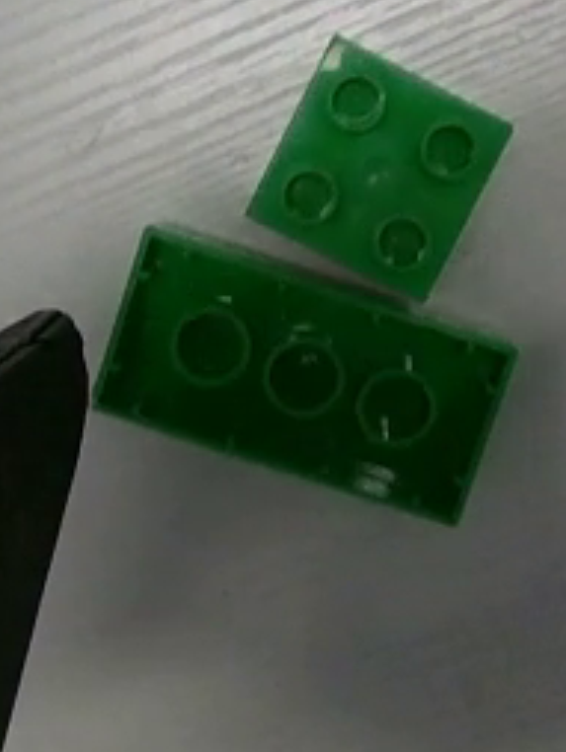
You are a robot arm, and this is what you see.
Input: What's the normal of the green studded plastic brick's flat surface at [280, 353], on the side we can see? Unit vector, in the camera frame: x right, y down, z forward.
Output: (-0.08, 0.26, -0.96)
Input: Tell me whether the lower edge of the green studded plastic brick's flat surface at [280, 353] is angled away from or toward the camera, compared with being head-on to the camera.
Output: Away
